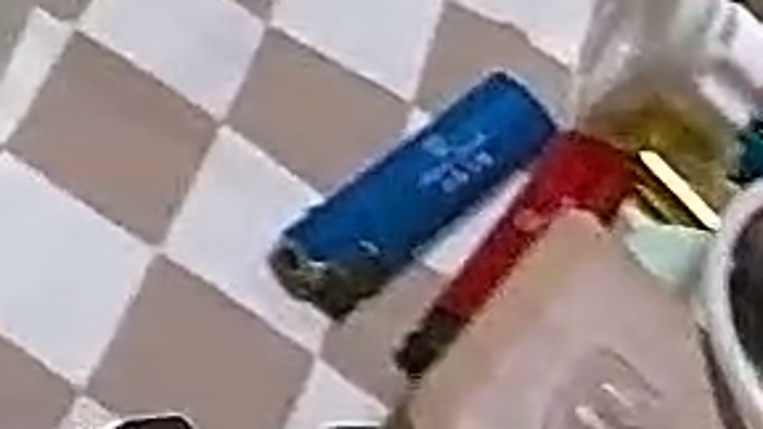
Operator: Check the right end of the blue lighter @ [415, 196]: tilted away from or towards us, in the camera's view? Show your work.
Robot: Ends: right [541, 96]; left [285, 292]
Axis, left to right (right, down, forward): [0.65, -0.45, 0.62]
Result: away from us
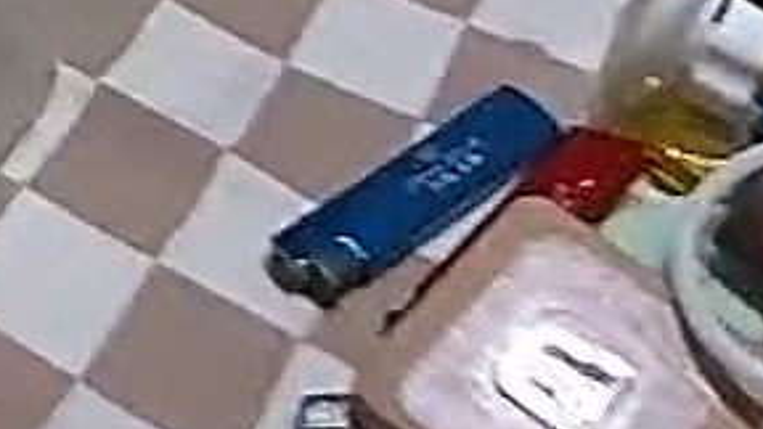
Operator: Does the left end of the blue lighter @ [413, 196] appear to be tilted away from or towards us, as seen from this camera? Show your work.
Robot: Ends: left [278, 285]; right [547, 103]
Axis, right to left (right, down, forward): [-0.74, 0.50, -0.45]
Result: towards us
